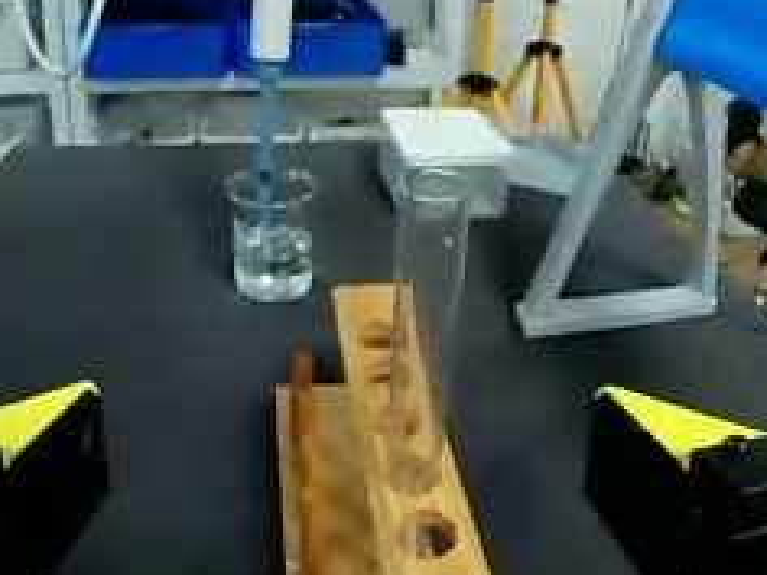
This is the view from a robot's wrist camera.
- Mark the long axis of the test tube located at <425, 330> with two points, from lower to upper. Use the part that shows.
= <412, 492> and <435, 168>
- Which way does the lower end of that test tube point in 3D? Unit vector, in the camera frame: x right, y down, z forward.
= (-0.02, 0.83, 0.55)
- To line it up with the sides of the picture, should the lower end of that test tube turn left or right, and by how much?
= turn it right by 4 degrees
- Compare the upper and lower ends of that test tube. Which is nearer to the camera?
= upper
